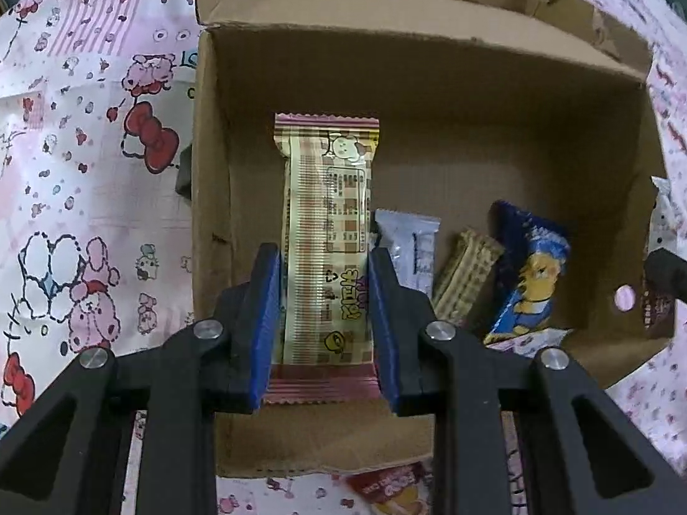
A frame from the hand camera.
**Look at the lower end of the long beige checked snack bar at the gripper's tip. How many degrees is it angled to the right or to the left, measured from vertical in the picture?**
left by 3°

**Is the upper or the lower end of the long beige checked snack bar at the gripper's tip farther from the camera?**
upper

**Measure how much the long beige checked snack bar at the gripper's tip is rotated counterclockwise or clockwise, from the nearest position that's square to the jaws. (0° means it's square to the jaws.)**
CW by 4°

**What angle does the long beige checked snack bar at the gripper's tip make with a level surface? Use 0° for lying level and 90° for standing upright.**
9°

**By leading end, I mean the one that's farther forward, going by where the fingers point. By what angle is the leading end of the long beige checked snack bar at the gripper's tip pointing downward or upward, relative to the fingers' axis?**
up by 54°

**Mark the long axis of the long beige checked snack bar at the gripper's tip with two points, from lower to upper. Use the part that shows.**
318,368 and 333,115

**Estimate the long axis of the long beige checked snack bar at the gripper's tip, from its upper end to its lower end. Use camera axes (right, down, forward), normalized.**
x=-0.04, y=0.99, z=-0.12

